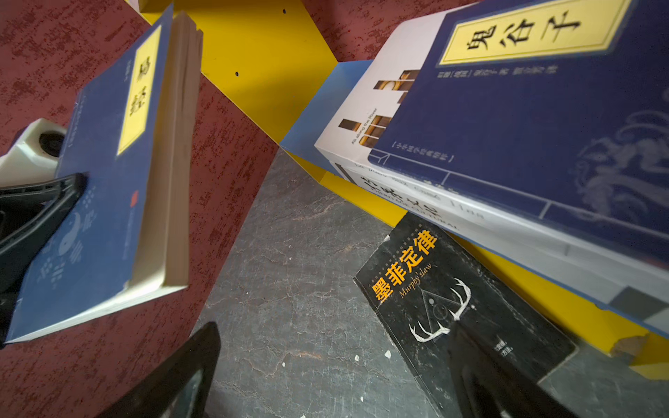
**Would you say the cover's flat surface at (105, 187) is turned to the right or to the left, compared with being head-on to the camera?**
to the left

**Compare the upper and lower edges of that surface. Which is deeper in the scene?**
the upper edge

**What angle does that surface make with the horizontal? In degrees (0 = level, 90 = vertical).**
16°

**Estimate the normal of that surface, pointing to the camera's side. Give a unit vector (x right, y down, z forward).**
(-0.44, -0.27, -0.86)

